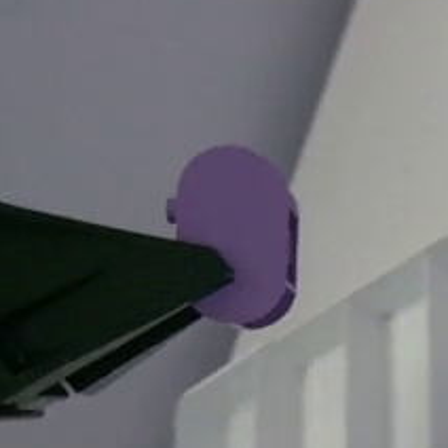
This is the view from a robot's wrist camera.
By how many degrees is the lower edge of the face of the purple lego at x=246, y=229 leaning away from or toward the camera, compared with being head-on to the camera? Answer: 0°
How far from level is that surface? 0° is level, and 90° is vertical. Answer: 61°
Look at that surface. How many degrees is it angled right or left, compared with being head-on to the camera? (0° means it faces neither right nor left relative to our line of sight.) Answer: 6° left
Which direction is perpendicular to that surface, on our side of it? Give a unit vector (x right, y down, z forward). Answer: (-0.13, 0.00, -0.99)
